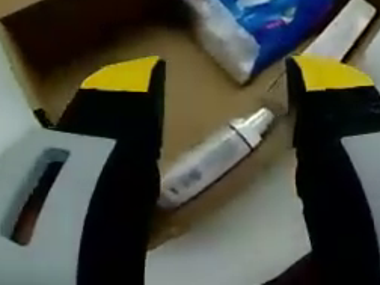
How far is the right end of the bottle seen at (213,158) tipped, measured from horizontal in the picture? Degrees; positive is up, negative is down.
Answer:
37
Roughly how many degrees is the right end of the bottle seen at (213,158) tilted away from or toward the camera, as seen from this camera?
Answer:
away by 16°
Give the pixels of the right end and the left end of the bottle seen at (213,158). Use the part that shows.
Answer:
(270,111) and (154,200)
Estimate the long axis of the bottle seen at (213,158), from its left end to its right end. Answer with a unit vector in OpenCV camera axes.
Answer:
[0.76, -0.60, 0.25]
